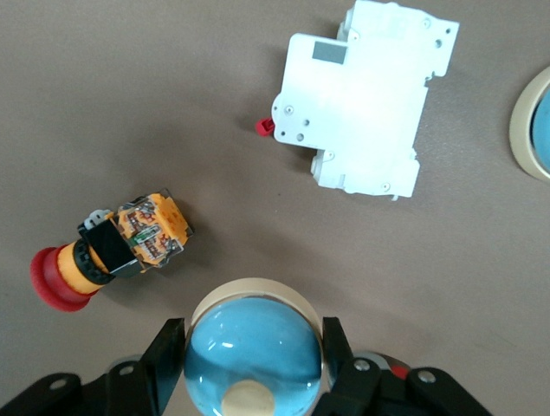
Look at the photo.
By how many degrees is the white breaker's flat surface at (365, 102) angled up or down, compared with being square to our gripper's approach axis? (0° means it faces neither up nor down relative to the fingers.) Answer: 8 degrees down
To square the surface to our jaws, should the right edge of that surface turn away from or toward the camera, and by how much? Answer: Turn it 3 degrees away from the camera
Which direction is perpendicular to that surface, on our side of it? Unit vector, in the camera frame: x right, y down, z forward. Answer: (-0.04, 0.24, -0.97)
